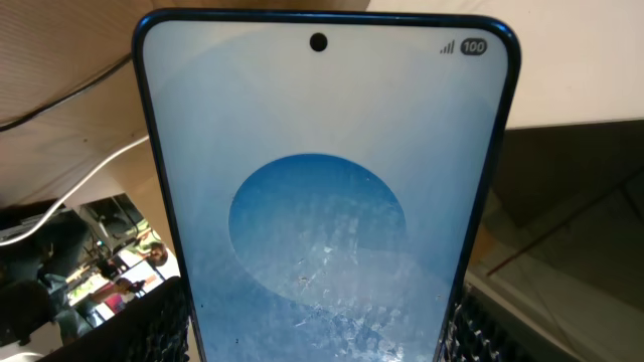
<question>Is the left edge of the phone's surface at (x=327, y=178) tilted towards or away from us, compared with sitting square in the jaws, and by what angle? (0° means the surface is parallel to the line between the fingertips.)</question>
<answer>away from us by 3 degrees</answer>
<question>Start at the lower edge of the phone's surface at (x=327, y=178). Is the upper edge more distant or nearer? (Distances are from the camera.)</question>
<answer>nearer</answer>
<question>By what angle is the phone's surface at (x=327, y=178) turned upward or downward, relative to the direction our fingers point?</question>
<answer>upward by 3 degrees</answer>
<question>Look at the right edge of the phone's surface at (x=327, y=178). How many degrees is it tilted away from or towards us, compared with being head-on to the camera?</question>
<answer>towards us by 2 degrees</answer>
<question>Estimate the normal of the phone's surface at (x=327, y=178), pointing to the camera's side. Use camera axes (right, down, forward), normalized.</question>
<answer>(-0.05, 0.39, -0.92)</answer>
